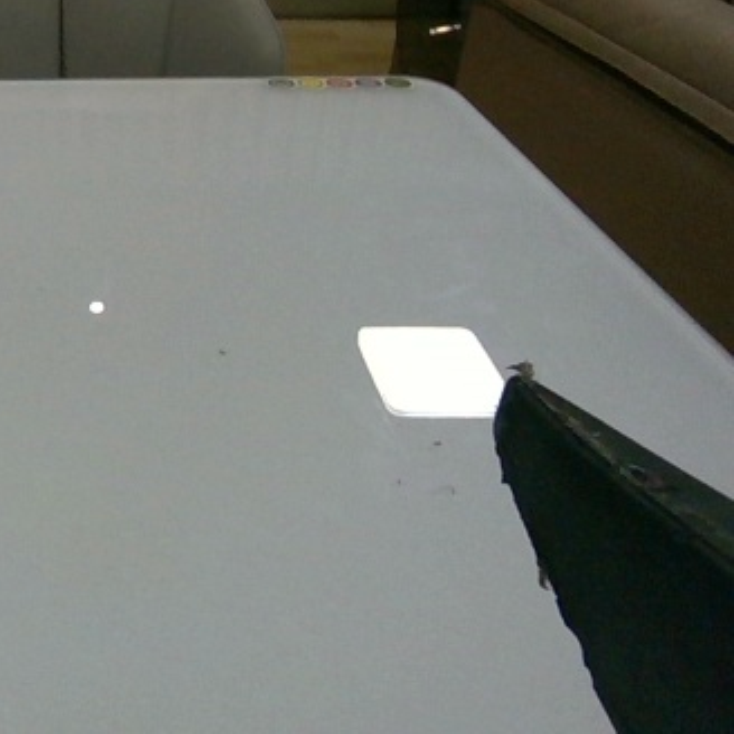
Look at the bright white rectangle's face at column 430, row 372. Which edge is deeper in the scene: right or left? right
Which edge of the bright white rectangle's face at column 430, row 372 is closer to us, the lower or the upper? lower
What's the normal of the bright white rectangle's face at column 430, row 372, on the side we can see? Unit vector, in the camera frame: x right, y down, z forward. [0.20, -0.78, -0.59]
